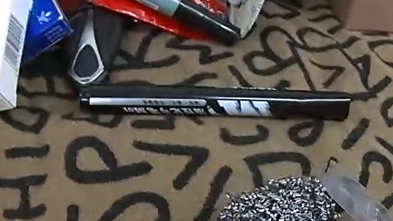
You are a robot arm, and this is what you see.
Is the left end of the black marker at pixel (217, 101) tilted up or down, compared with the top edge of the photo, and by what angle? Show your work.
Ends: left (78, 97); right (357, 108)
Result: Up by 2 degrees
